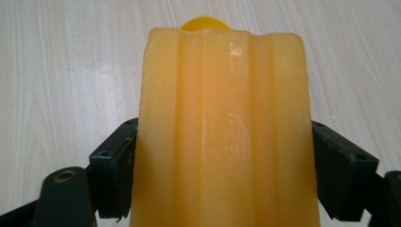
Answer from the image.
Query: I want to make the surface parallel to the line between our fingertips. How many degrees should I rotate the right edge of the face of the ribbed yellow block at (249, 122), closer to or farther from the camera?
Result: turn it farther from the camera by 1°
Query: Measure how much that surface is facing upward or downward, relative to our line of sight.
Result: up by 8°
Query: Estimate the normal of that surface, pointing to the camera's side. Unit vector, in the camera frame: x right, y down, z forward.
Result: (0.00, -0.17, -0.98)
